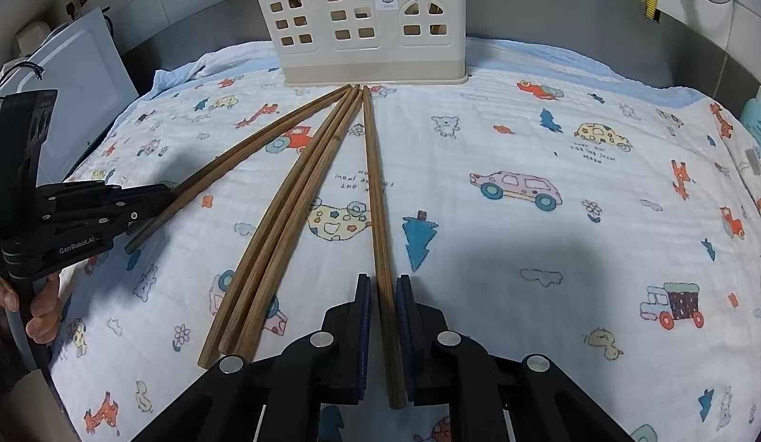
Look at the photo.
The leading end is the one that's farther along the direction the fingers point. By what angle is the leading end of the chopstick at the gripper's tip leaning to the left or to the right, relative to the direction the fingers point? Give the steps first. Ends: upper column 366, row 87; lower column 397, row 409
Axis, lower to upper (right, down, forward): x=-0.08, y=-0.78, z=0.62
Fingers: x=0.00, y=-0.29, z=0.96
Result: 5° to the left
